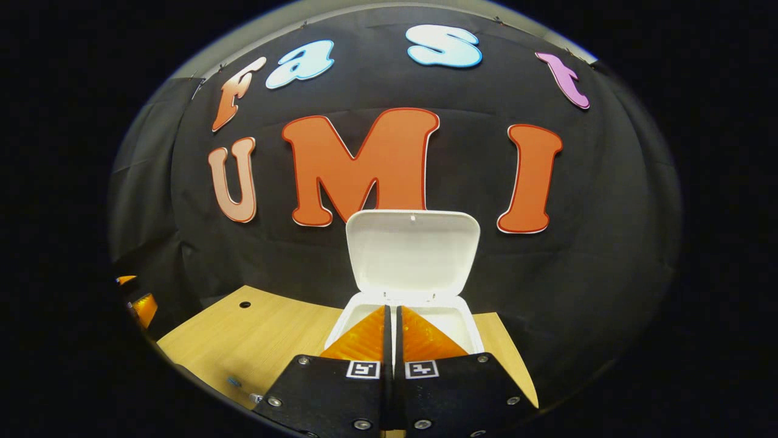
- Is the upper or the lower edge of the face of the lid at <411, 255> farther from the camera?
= the lower edge
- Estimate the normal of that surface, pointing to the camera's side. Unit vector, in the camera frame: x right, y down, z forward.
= [-0.11, 0.35, -0.93]
